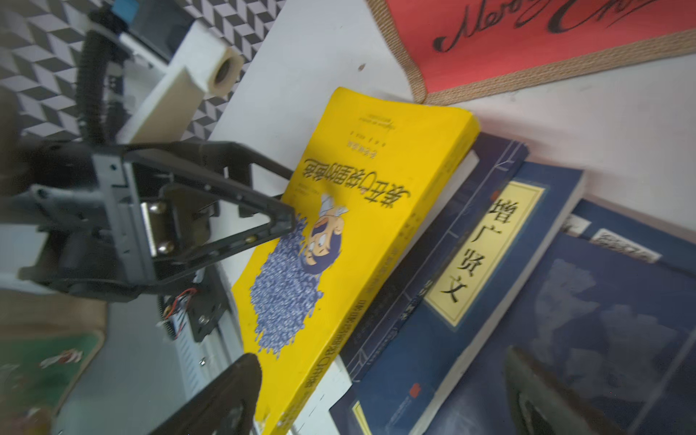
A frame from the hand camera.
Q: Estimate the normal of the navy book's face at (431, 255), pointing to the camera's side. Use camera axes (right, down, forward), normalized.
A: x=-0.67, y=-0.37, z=-0.64
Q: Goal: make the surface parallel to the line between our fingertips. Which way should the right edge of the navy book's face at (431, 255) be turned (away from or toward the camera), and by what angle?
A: turn it 39 degrees away from the camera
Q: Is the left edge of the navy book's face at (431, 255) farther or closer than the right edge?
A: farther
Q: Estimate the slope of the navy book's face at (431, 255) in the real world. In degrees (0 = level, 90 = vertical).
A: 9 degrees
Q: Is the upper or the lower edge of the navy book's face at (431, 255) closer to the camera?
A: lower
